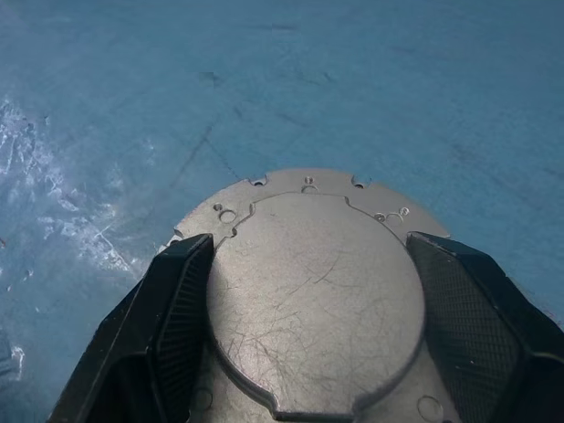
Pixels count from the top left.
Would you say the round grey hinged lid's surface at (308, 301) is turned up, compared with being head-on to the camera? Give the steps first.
Normal (right, down, forward): [-0.02, -0.64, -0.77]
Result: yep
